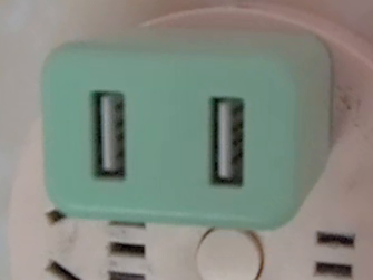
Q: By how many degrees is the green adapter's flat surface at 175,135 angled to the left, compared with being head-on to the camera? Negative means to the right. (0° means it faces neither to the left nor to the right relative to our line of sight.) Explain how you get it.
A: Normal (right, down, forward): x=-0.29, y=0.19, z=-0.94
Result: 18
